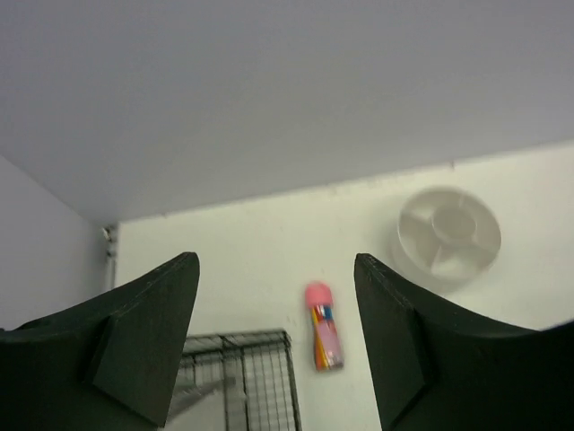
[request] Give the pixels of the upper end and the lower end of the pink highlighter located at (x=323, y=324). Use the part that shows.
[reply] (x=317, y=281) and (x=330, y=369)
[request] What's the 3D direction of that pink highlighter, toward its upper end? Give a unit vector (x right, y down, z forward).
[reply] (-0.10, -0.84, 0.53)
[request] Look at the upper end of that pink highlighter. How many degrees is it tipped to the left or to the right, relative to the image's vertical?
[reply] Left by 9 degrees
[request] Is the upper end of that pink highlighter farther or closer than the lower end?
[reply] Farther
